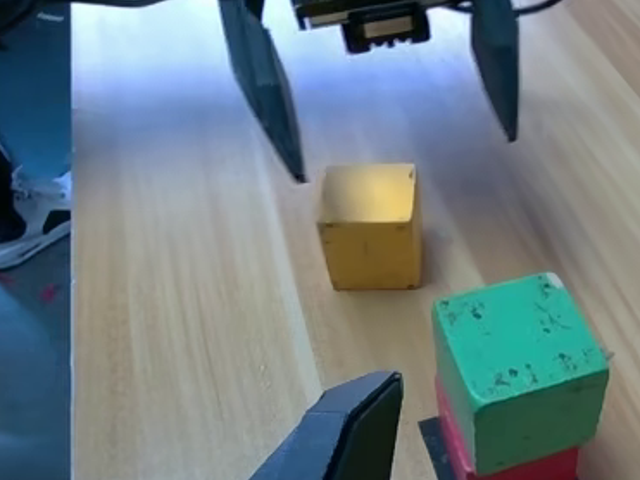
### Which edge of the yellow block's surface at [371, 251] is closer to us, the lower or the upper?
Upper.

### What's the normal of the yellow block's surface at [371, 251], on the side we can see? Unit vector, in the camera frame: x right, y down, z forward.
(-0.07, 0.64, -0.76)

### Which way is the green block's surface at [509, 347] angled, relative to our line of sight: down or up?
Up.

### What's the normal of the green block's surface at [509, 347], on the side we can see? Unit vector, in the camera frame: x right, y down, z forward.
(-0.21, -0.72, -0.66)

